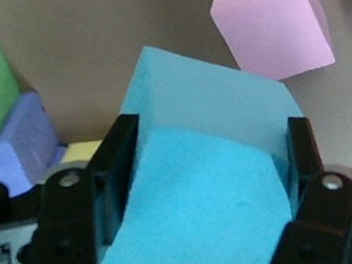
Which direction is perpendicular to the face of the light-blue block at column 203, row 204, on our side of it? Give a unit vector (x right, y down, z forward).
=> x=0.08, y=0.42, z=-0.90
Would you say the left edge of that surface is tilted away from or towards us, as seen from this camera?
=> Towards us.
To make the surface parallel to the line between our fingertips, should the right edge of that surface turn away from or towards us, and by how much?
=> Turn it towards us by 12°.
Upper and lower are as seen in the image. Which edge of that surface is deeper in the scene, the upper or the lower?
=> The lower edge.
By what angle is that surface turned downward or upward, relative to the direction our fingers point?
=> Downward by 3°.
